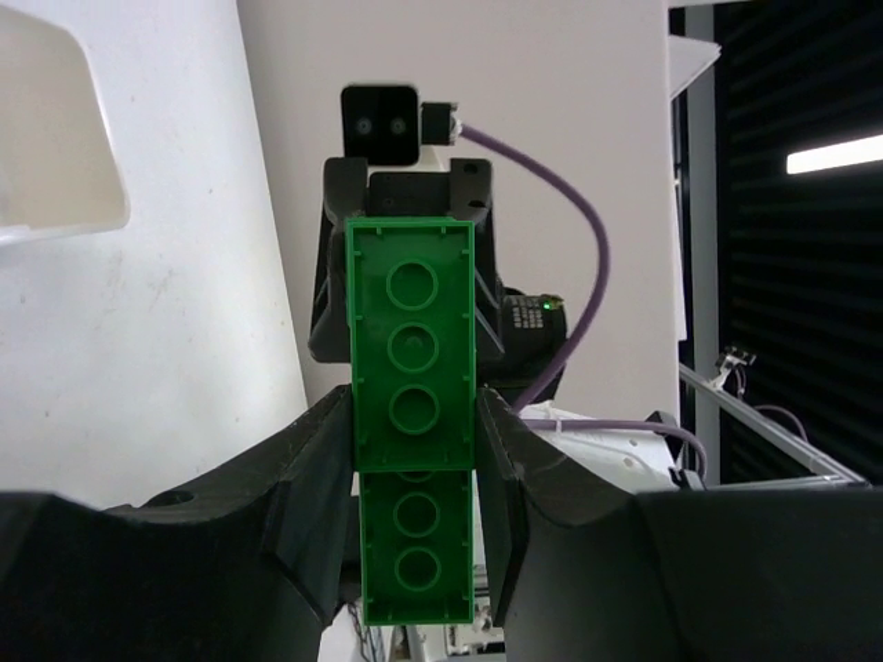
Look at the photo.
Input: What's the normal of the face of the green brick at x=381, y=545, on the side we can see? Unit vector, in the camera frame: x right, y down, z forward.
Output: (0.07, 0.10, -0.99)
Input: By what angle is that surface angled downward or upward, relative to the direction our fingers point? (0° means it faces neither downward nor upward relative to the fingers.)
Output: 44° up.
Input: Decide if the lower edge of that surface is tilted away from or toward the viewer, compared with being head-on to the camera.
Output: Away.
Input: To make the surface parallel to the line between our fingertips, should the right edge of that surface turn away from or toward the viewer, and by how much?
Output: Turn it 4° toward the viewer.
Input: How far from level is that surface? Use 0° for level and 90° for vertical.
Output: 84°.
